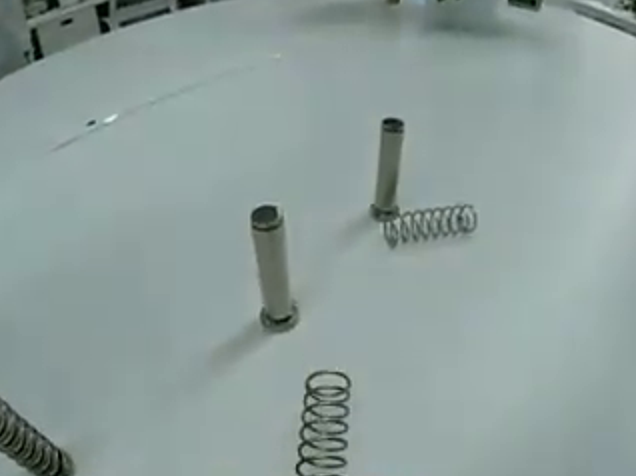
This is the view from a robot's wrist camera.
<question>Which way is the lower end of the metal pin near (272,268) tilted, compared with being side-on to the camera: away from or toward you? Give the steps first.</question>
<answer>Ends: lower (281,331); upper (264,205)
Axis, upper to lower (right, down, forward): x=0.02, y=0.76, z=0.65
Result: Away</answer>
